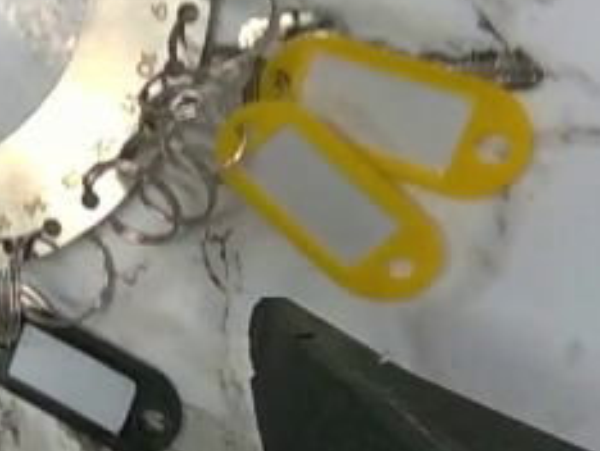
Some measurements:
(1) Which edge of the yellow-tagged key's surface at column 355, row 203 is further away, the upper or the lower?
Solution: lower
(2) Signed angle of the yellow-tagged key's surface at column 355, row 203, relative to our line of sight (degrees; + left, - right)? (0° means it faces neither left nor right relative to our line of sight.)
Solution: 2
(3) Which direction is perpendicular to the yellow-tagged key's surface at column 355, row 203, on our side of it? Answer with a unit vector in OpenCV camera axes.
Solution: [-0.07, 0.50, -0.86]
